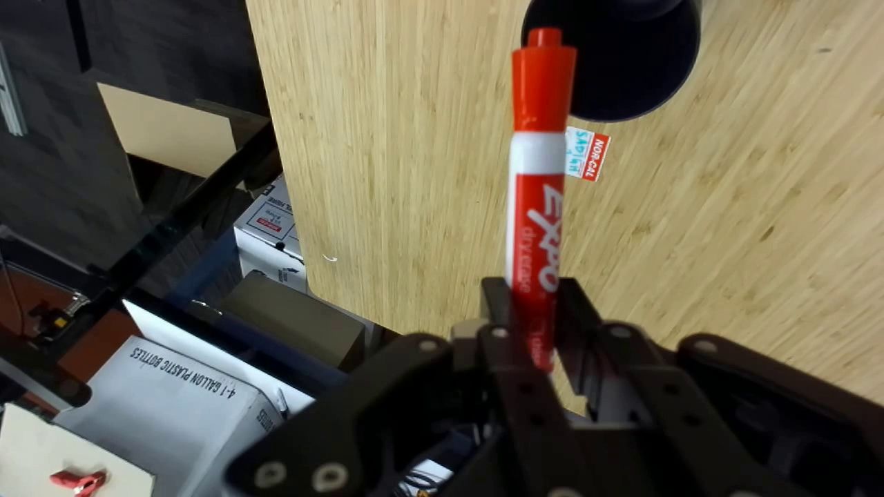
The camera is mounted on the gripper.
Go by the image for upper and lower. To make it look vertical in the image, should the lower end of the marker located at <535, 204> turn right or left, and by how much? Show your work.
Ends: lower <533, 370>; upper <537, 28>
Result: turn it right by 1 deg

